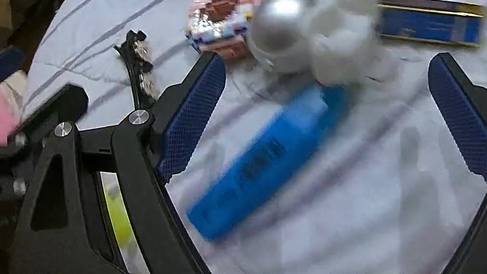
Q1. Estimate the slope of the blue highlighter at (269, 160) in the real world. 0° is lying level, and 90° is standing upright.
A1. 1°.

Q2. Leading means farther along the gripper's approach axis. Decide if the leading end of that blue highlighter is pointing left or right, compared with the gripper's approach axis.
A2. Right.

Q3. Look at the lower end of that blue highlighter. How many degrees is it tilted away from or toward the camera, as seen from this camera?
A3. Away by 5°.

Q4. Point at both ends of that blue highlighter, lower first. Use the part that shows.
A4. (197, 231) and (338, 82)

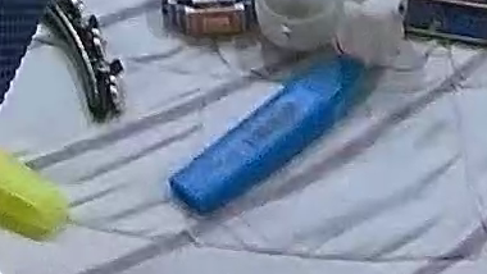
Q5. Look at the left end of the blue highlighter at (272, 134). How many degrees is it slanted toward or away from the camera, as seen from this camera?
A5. Toward by 27°.

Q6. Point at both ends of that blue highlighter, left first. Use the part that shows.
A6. (181, 202) and (360, 61)

